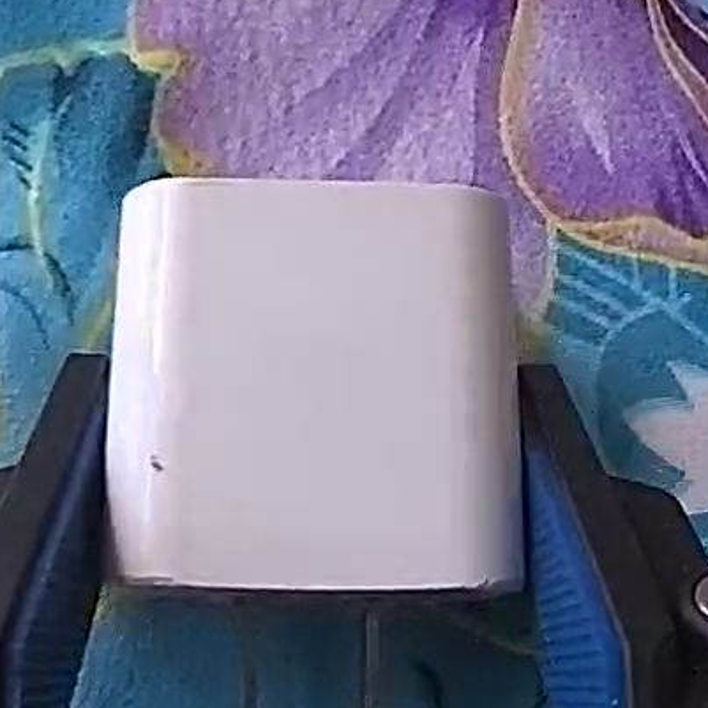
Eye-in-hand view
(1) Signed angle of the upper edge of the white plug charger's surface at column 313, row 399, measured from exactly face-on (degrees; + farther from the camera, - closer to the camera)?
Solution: 14
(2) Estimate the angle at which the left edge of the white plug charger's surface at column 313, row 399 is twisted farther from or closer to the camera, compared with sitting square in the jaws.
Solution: 0 deg
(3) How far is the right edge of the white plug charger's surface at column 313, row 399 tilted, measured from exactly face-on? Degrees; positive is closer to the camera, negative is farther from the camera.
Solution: -1
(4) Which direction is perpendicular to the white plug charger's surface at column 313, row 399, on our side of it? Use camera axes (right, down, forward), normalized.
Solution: (0.05, -0.28, -0.96)
